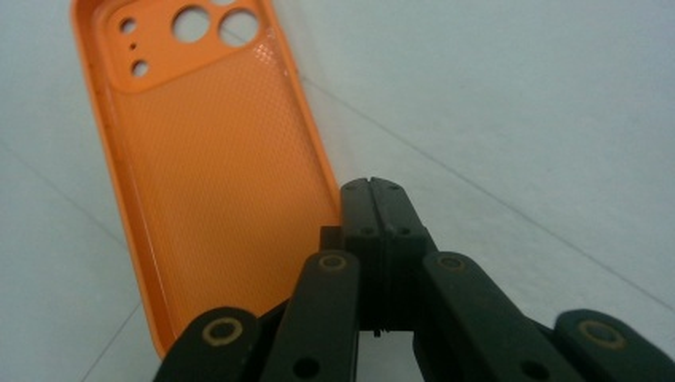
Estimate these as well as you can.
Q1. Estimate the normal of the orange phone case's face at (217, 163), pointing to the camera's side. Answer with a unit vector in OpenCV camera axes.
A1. x=-0.10, y=-0.14, z=-0.99

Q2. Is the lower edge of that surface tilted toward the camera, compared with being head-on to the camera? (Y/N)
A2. Y

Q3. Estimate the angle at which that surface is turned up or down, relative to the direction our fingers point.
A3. 26° up

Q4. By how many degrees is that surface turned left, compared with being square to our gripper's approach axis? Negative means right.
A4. 7

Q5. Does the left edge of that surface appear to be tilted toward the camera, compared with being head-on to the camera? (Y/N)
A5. N

